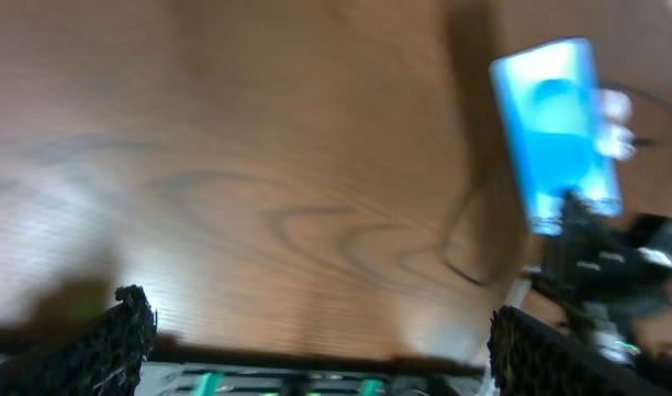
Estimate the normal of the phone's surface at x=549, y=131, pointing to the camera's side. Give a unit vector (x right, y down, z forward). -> x=-0.03, y=0.15, z=-0.99
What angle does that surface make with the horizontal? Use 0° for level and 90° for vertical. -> 31 degrees
